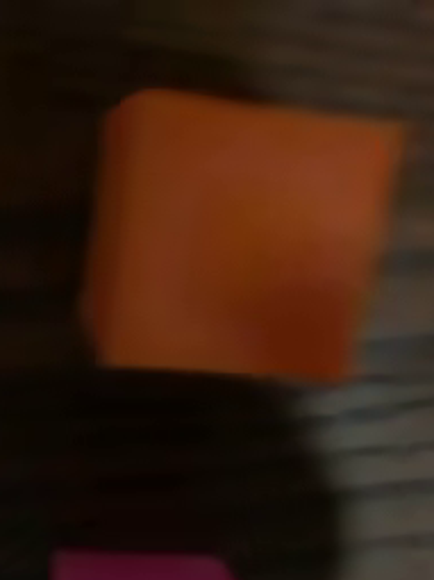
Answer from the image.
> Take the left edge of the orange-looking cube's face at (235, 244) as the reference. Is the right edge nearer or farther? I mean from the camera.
Farther.
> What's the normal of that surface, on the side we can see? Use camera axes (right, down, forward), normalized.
[0.23, 0.16, -0.96]
